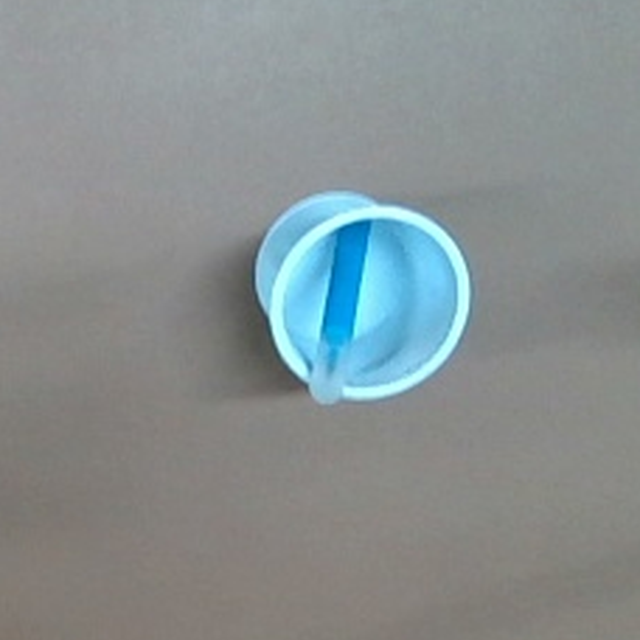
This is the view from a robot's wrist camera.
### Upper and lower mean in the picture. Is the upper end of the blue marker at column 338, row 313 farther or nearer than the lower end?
Farther

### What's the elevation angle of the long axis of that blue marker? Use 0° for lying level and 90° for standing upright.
50 degrees

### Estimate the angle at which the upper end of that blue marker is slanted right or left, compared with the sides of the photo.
11 degrees right

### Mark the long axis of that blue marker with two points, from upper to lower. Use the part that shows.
column 356, row 221 and column 321, row 402

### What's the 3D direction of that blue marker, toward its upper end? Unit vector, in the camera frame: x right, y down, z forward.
x=0.13, y=-0.72, z=0.68

